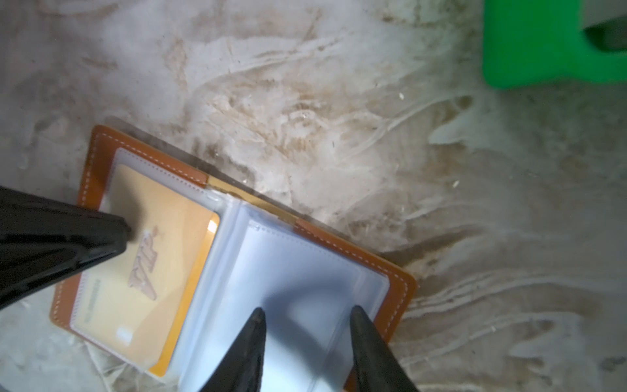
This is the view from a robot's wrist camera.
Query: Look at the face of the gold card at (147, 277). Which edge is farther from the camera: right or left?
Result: Left.
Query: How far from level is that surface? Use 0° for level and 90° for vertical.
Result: 1°.
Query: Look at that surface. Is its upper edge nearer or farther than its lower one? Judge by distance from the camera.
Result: Nearer.
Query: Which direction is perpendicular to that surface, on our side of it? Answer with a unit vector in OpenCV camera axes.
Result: x=-0.12, y=0.12, z=-0.98
